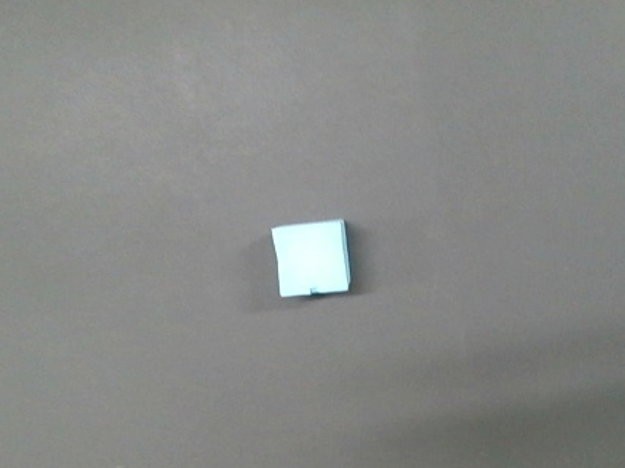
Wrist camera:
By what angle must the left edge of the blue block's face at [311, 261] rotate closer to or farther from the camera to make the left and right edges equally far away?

Turn it 4 deg closer to the camera

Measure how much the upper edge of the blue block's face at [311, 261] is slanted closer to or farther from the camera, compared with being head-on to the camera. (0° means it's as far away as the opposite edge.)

6 deg closer to the camera

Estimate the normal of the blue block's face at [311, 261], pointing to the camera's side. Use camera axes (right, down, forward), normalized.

x=-0.07, y=0.06, z=-1.00

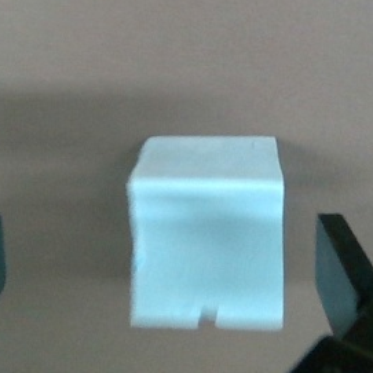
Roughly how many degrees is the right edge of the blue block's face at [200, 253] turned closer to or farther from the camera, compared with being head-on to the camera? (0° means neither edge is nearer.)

3 deg closer to the camera

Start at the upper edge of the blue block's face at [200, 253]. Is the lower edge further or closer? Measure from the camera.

Further

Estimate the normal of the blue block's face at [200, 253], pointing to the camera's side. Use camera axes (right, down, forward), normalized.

x=-0.08, y=0.35, z=-0.93

